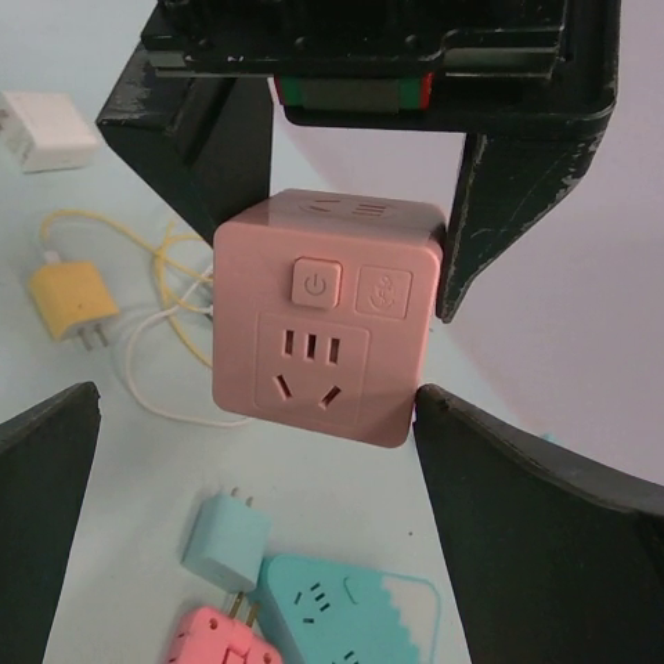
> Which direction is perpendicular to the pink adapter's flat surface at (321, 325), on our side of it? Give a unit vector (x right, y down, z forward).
[-0.24, 0.34, -0.91]
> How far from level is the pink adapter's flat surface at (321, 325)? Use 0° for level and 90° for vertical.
81 deg.
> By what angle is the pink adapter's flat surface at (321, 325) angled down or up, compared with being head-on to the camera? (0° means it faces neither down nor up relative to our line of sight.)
20 deg down.
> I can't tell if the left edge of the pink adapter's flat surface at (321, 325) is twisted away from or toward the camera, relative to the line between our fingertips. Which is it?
Away from the camera.
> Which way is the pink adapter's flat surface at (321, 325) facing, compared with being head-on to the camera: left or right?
Left.
